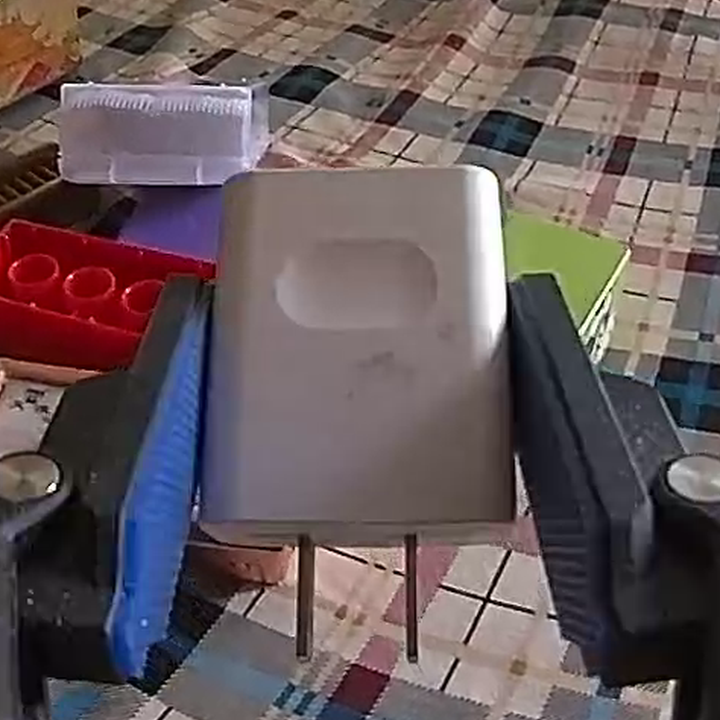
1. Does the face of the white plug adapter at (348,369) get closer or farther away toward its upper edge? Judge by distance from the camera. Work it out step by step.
Normal (right, down, forward): x=-0.03, y=-0.29, z=-0.96
Result: farther away
